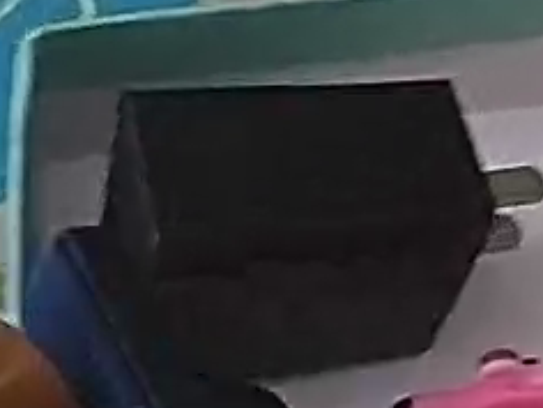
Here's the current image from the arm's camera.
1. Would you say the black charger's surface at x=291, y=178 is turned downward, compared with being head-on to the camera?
Nope.
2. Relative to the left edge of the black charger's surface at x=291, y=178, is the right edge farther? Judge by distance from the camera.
Yep.
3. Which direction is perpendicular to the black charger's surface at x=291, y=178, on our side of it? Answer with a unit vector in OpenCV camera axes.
x=0.25, y=-0.54, z=-0.80
